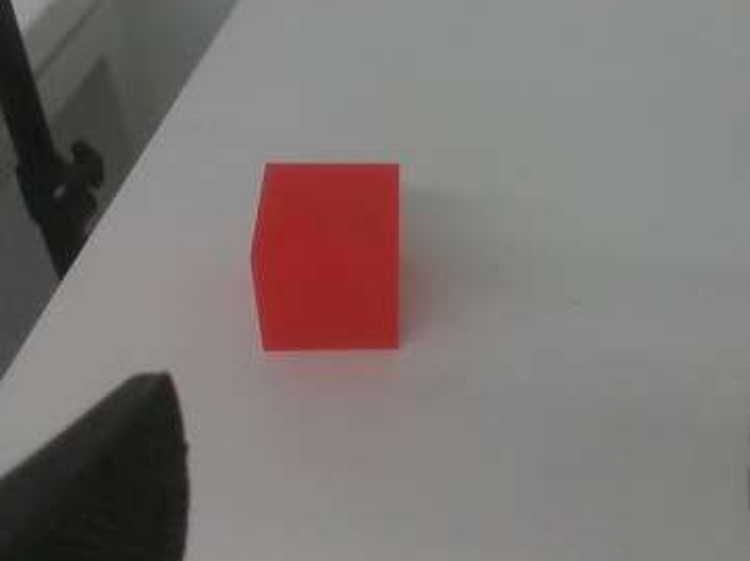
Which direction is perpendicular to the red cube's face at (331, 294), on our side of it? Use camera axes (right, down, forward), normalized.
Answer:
x=0.01, y=0.75, z=-0.66
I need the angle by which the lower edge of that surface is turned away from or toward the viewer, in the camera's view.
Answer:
49° away
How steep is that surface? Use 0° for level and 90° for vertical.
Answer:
87°
